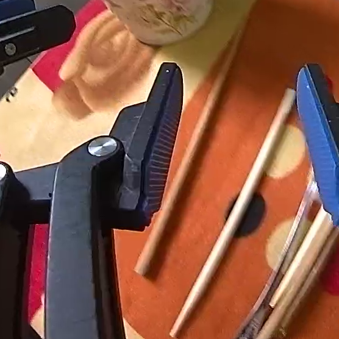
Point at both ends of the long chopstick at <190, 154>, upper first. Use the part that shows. <239, 30> and <139, 274>
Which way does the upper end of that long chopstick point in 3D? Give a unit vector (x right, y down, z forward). (0.39, -0.91, 0.15)
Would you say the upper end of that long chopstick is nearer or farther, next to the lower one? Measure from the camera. Farther.
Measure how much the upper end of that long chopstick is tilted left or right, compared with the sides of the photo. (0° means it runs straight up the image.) 22 degrees right.
